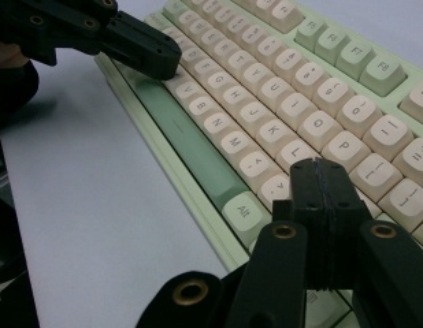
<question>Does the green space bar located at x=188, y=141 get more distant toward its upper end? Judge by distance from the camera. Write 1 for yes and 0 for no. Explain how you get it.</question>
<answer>Ends: upper x=136, y=74; lower x=233, y=201
Axis, lower to upper (right, down, forward): [-0.47, -0.61, 0.64]
Result: 1</answer>
